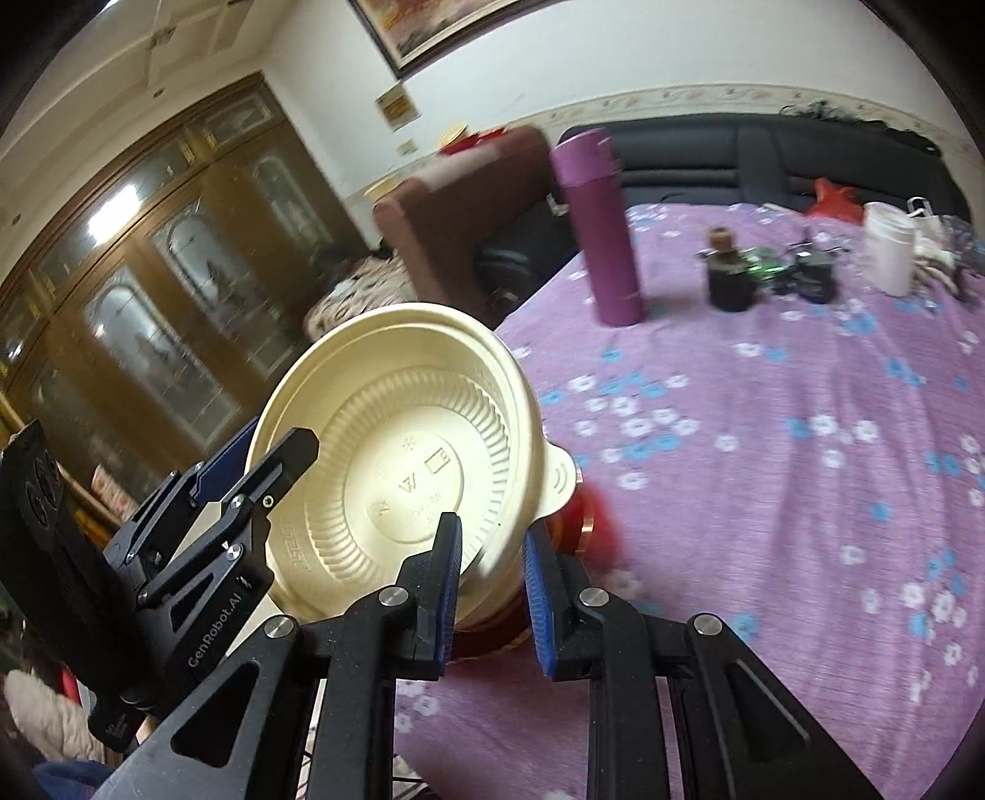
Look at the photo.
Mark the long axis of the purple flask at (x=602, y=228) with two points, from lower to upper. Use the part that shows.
(x=620, y=327) and (x=577, y=132)

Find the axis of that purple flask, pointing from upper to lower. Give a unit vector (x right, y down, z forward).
[0.31, 0.75, 0.59]

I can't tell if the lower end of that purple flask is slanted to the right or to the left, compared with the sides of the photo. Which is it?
Right.

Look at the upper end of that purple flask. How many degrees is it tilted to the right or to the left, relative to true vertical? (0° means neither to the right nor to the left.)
Right by 4°.

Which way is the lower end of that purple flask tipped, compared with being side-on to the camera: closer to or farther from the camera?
Farther.

